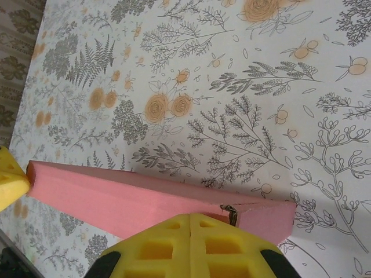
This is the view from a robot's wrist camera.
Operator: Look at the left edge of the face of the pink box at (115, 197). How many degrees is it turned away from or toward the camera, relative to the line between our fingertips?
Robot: Away by 34 degrees.
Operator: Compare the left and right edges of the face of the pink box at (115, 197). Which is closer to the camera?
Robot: Right.
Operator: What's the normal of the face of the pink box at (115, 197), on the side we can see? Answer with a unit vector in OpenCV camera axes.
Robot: (-0.56, -0.04, -0.83)
